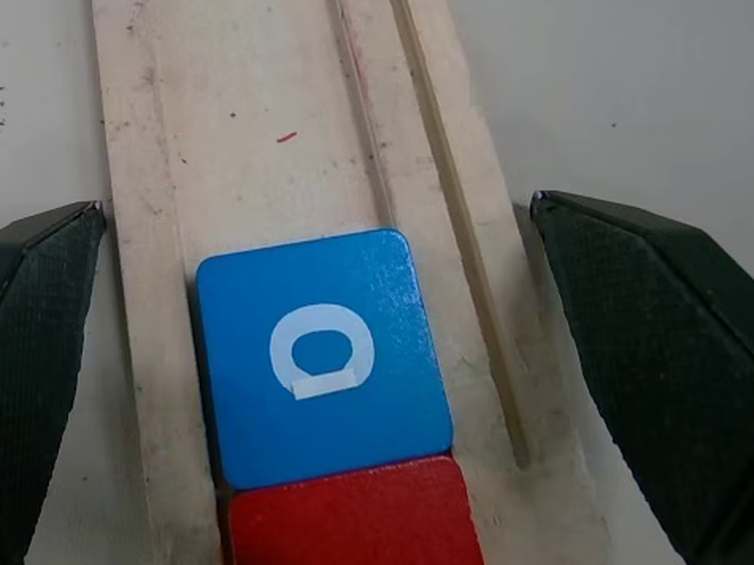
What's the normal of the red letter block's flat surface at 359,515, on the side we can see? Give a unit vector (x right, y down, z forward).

(0.16, -0.14, -0.98)

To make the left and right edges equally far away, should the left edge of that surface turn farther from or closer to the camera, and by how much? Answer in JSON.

{"turn": "farther", "degrees": 7}

